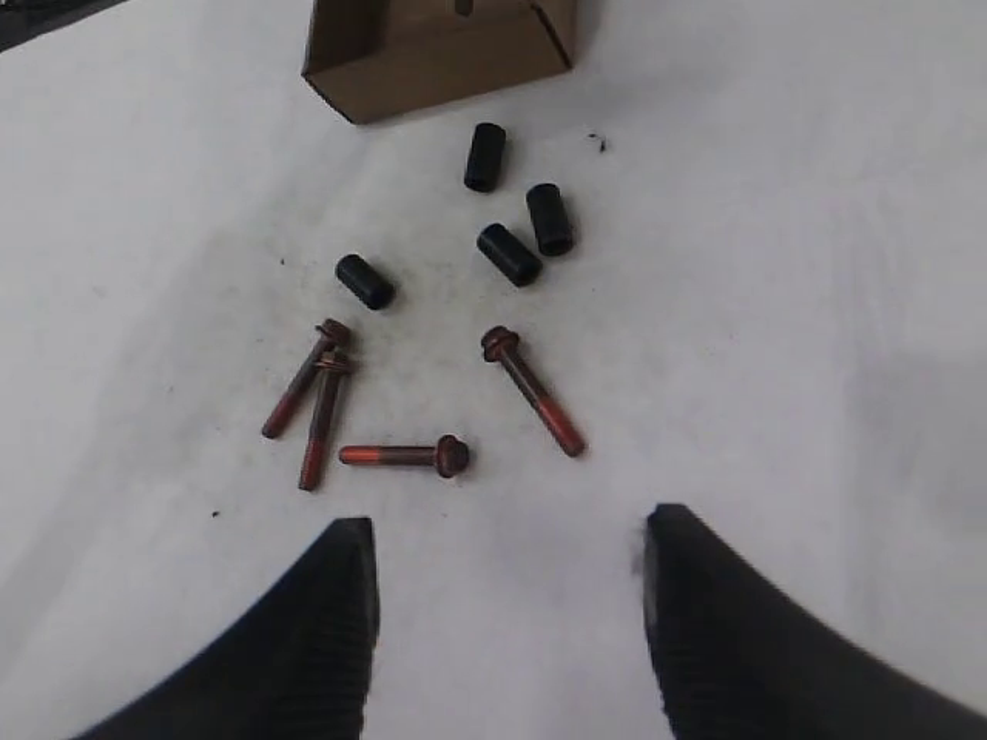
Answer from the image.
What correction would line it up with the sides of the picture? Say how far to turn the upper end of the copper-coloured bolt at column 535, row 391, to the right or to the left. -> Turn it 37° right.
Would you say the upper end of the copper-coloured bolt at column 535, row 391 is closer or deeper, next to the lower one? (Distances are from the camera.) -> Deeper.
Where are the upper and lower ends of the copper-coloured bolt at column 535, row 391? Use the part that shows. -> column 489, row 330 and column 581, row 453
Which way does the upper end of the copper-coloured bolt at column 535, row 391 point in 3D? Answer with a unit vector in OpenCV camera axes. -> [-0.53, -0.73, 0.44]
